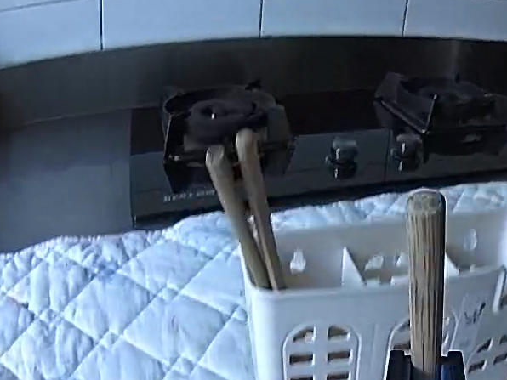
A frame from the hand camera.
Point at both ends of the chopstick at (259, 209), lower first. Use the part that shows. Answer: (279, 290) and (241, 128)
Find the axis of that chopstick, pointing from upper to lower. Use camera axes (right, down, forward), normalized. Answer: [0.16, 0.68, 0.72]
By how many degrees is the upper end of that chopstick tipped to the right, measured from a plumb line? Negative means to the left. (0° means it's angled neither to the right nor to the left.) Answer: -8
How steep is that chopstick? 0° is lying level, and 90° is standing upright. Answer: 69°
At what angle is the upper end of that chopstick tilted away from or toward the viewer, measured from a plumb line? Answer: toward the viewer by 19°
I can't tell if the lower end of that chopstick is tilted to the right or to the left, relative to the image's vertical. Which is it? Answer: to the right
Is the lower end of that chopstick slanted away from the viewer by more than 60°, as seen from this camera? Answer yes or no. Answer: no
